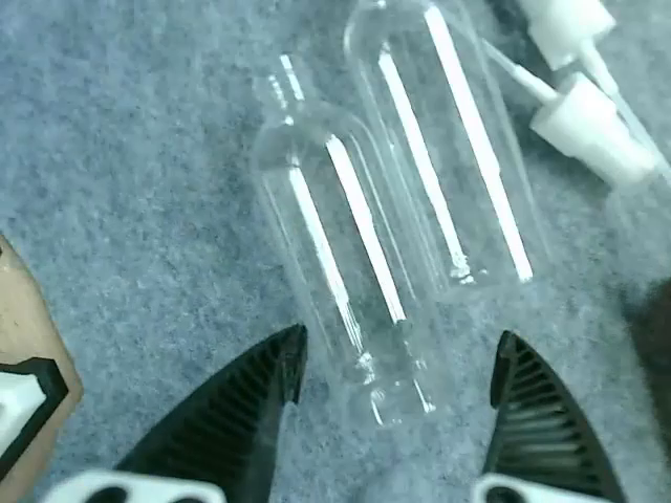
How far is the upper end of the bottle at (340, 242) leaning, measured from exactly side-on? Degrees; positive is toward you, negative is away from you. 2
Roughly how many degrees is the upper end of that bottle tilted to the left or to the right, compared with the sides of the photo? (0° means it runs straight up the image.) 18 deg left
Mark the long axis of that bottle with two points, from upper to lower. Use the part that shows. (279, 56) and (399, 424)
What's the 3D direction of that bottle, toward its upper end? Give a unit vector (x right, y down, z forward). (-0.31, -0.95, -0.05)
